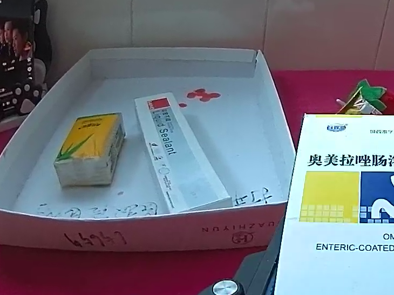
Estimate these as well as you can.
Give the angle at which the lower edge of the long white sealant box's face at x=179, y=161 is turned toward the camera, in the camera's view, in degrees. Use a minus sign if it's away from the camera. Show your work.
Normal (right, down, forward): x=-0.04, y=-0.83, z=-0.56
Result: 54
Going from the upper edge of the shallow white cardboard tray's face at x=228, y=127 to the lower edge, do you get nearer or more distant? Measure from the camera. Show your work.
Normal (right, down, forward): x=-0.05, y=-0.83, z=-0.56
Result: nearer
